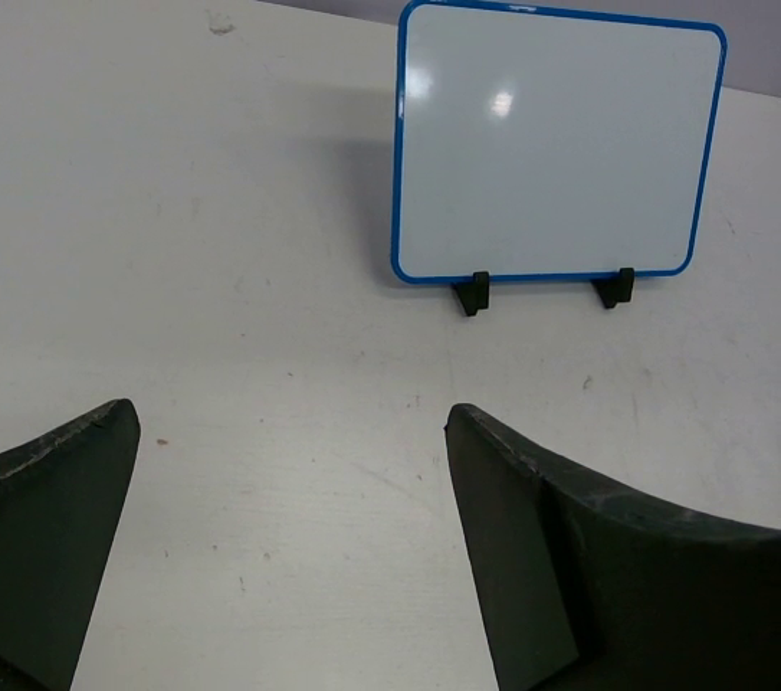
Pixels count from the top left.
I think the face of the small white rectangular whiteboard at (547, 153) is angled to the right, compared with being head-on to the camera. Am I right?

yes

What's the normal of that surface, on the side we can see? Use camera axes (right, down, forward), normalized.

(0.35, 0.24, -0.90)

